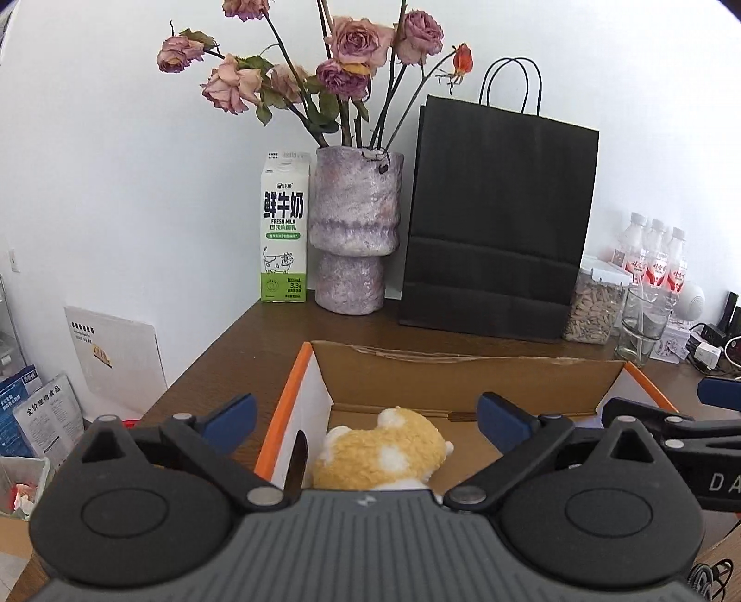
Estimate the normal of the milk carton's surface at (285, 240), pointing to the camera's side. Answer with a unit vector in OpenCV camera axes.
(0.13, 0.36, -0.92)

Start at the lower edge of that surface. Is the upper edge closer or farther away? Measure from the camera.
Closer.

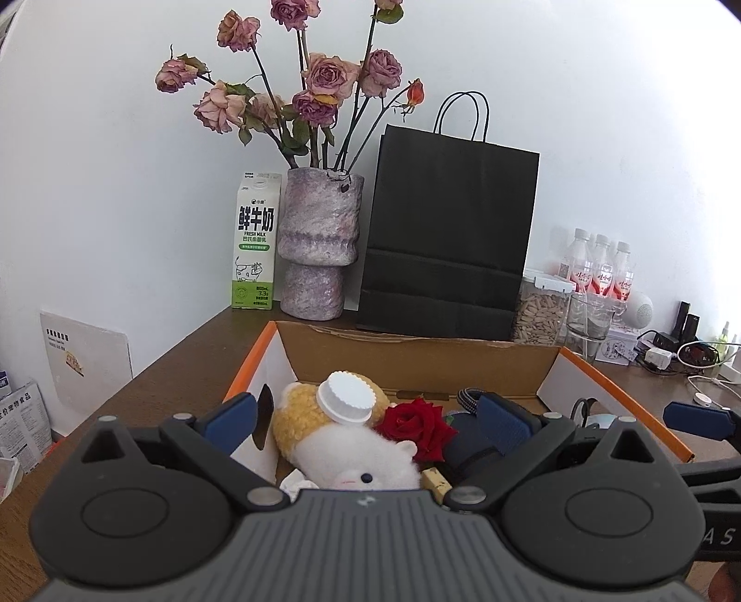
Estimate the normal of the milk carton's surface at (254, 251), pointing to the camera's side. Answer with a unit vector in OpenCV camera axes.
(0.21, 0.26, -0.94)

